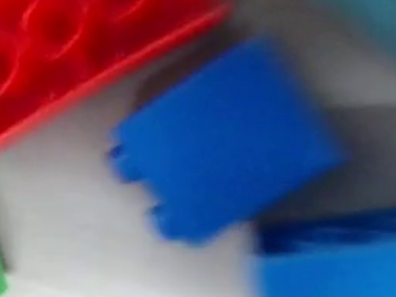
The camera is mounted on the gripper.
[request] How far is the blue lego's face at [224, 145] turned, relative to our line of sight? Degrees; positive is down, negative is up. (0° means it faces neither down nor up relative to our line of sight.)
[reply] 5
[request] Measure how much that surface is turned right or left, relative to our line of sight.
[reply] Left by 3°.
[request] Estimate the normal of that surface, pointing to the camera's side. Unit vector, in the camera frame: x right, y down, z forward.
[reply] x=-0.08, y=0.09, z=-0.99
